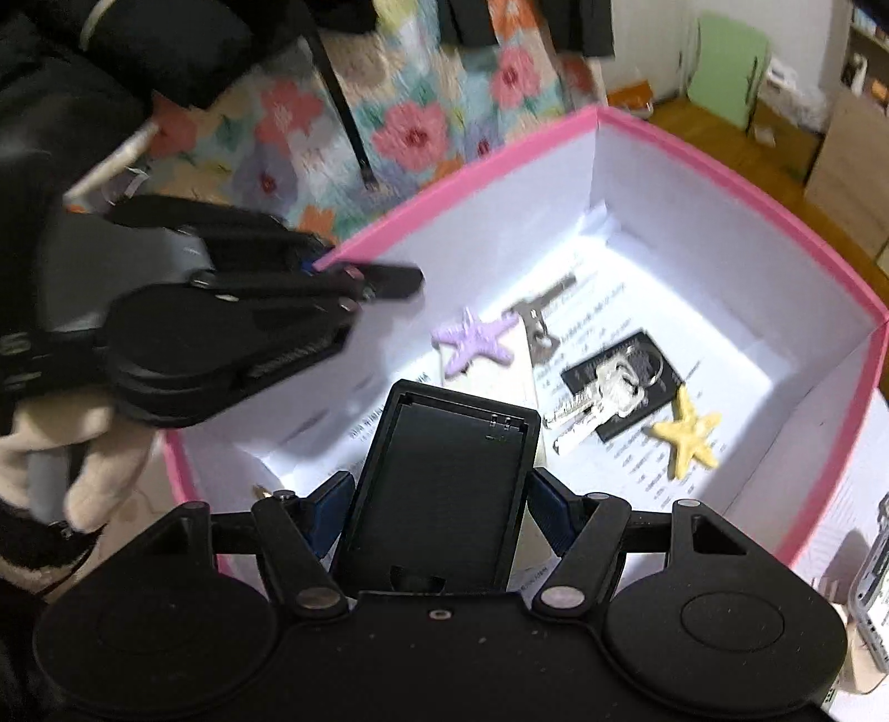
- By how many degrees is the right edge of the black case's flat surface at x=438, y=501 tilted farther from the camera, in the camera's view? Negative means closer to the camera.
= -2
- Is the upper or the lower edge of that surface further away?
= Upper.
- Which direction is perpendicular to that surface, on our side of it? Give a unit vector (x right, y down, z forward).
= x=-0.02, y=-0.49, z=-0.87
